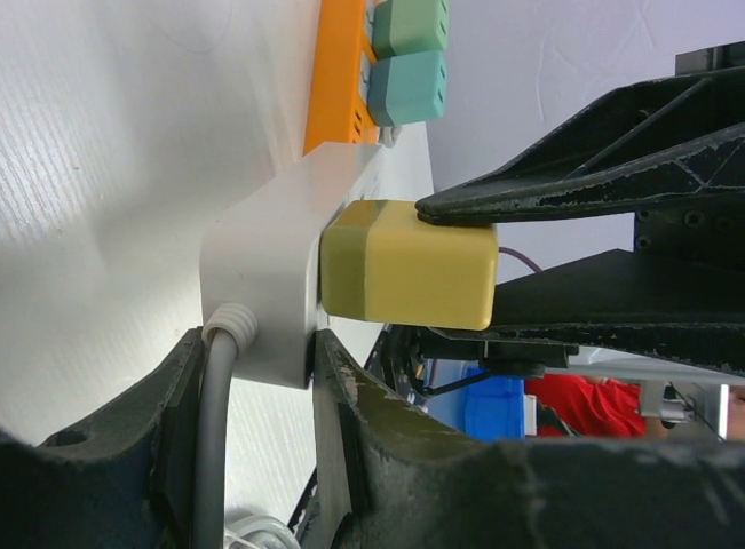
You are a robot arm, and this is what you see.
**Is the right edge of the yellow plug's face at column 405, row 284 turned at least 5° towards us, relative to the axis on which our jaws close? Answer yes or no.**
Yes.

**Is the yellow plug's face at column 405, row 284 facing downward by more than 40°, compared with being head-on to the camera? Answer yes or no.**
No.

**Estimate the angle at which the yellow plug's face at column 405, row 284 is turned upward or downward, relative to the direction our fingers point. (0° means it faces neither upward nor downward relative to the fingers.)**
Up by 31°.

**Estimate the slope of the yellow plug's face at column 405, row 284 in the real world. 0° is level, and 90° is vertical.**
81°.

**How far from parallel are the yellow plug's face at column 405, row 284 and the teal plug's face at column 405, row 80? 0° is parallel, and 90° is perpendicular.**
32°.

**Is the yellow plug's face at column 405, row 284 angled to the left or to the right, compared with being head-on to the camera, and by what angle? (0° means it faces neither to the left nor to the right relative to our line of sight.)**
Left by 4°.

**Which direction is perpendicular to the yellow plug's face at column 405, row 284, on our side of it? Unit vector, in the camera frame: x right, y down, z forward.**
x=-0.13, y=0.31, z=-0.94

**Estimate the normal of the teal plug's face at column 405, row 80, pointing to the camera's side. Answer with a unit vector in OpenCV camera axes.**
x=-0.26, y=-0.23, z=-0.94

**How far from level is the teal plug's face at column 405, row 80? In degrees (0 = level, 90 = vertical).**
88°.

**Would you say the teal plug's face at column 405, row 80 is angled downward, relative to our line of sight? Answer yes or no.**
No.

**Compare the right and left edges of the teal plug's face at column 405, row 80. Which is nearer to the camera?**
Right.

